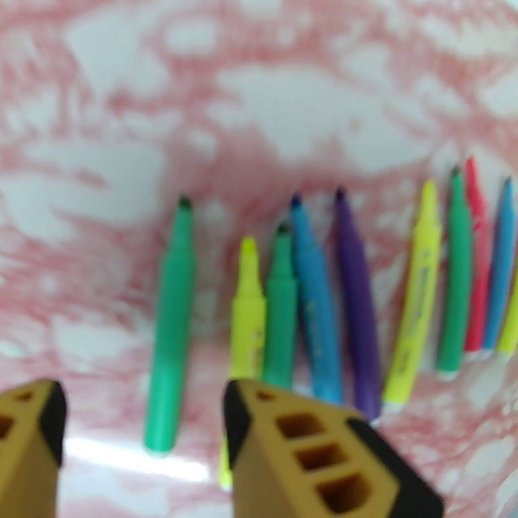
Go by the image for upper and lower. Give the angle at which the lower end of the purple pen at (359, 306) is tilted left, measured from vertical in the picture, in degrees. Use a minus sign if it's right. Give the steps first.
Ends: lower (368, 422); upper (335, 188)
Result: -8
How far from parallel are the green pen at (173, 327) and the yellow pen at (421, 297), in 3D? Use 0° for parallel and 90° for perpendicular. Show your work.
Ends: lower (157, 452); upper (184, 197)
Axis, upper to lower (right, down, forward): [-0.05, 0.99, -0.14]
Other ends: upper (429, 181); lower (393, 408)
Other axis, lower to upper: [0.20, -0.97, 0.14]
Result: 9 degrees
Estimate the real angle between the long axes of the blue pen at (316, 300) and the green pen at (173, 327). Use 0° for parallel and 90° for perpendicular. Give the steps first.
Ends: upper (293, 194); lower (329, 406)
Axis, lower to upper (right, down, forward): [-0.21, -0.98, 0.05]
Other ends: upper (184, 197); lower (157, 452)
Other axis, lower to upper: [0.05, -0.99, 0.14]
Result: 16 degrees
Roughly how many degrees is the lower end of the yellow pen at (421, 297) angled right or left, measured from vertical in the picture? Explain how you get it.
Ends: lower (393, 408); upper (429, 181)
Result: 9 degrees left
